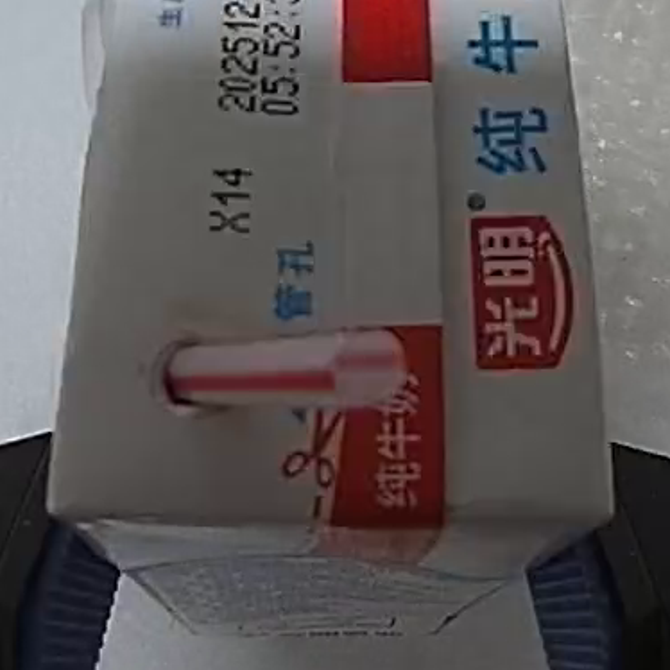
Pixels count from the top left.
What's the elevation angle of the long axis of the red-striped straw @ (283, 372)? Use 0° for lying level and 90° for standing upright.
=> 2°
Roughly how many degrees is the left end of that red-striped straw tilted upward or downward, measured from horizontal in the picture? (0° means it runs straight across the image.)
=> Downward by 2°
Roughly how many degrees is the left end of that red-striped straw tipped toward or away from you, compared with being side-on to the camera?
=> Away from me by 5°
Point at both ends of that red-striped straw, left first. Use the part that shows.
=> (161, 376) and (404, 366)
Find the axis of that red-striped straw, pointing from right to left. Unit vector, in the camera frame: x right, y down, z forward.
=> (-1.00, 0.05, 0.04)
